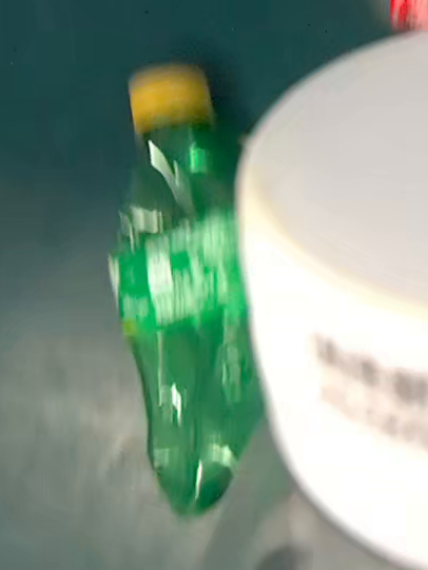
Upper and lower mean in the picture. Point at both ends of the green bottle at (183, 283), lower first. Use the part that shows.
(197, 514) and (170, 64)
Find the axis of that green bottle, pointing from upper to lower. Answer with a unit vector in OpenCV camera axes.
(0.09, 0.98, -0.17)
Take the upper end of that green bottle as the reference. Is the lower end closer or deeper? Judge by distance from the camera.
closer
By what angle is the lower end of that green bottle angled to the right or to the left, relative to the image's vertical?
to the right by 3 degrees
